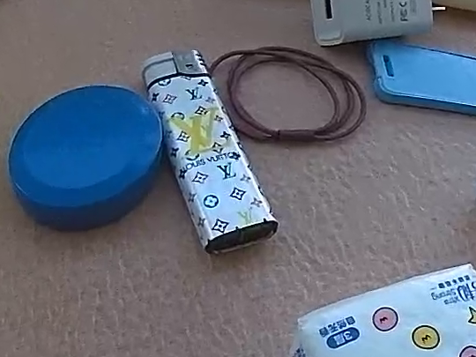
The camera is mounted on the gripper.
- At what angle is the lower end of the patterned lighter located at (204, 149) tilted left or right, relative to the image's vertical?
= Right by 20 deg
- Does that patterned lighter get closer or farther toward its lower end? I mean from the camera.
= Closer
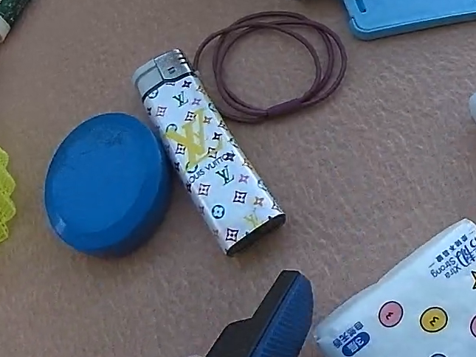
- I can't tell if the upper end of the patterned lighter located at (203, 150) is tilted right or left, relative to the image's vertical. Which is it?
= Left
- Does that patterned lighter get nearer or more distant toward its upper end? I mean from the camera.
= More distant
